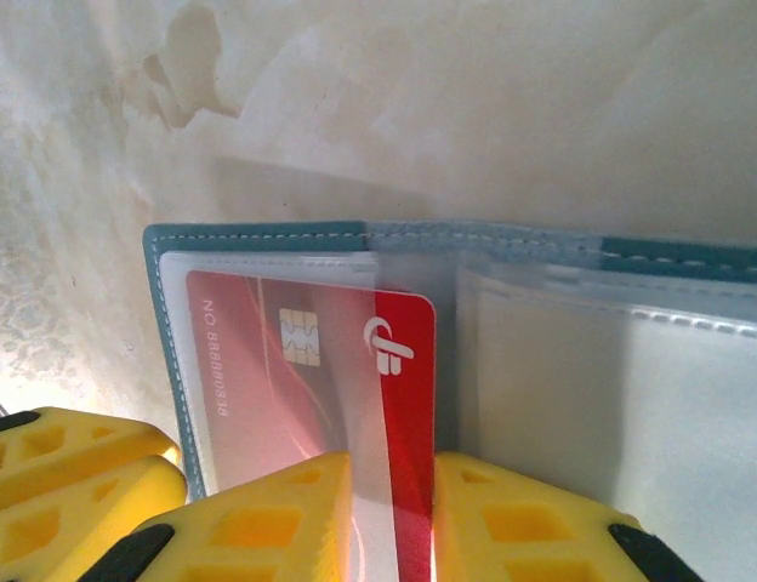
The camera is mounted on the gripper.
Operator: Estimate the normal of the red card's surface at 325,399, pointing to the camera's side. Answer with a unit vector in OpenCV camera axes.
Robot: [-0.53, 0.29, -0.80]
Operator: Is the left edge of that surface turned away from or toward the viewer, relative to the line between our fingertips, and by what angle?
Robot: 31 degrees away
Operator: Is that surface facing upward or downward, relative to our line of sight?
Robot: down
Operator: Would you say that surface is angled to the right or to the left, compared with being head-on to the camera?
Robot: left
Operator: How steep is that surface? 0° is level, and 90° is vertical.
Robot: 9 degrees
